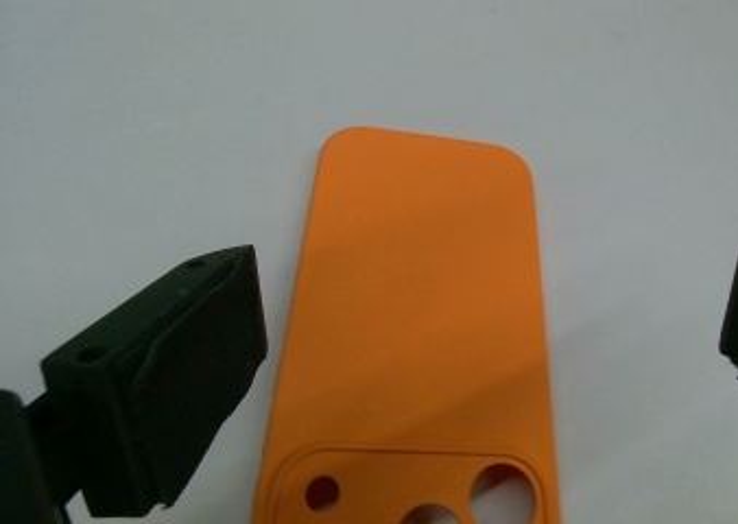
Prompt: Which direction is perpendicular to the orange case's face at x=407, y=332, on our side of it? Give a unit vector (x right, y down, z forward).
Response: (0.02, -0.48, -0.88)

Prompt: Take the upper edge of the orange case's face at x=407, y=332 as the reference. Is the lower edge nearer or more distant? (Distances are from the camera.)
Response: Nearer

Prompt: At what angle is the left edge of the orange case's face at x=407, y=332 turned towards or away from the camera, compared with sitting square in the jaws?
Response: 11 degrees towards the camera

